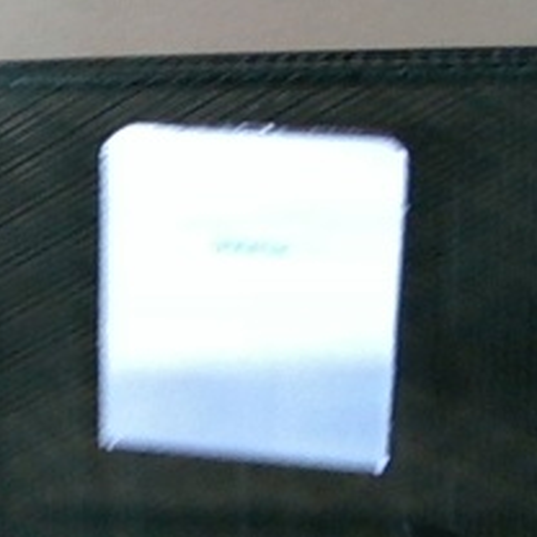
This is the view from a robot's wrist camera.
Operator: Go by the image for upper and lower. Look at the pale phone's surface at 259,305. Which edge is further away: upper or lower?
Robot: Lower.
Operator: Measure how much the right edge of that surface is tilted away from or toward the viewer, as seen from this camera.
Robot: Toward by 5 degrees.
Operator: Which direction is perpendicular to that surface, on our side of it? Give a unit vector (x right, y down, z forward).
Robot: (-0.07, 0.25, -0.97)
